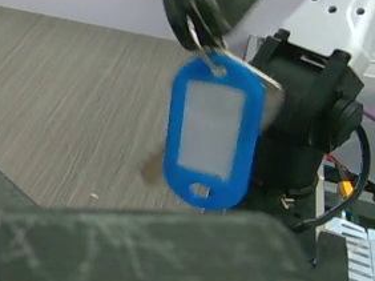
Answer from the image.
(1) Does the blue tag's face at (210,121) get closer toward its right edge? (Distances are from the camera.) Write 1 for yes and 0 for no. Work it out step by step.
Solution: Normal (right, down, forward): (-0.21, 0.30, -0.93)
Result: 1
